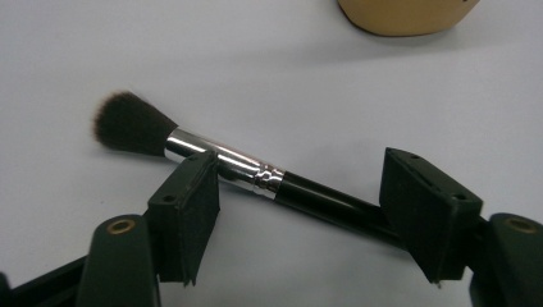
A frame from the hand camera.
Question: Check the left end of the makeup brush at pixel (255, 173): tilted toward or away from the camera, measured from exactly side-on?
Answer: Away

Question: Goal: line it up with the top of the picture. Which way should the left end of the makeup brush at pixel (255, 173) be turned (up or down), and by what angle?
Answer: Turn it 22° down

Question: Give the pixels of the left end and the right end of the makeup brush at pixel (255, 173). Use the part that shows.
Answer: (99, 109) and (406, 235)

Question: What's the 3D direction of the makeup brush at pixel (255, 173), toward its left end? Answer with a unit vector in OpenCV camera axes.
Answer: [-0.92, -0.37, 0.12]

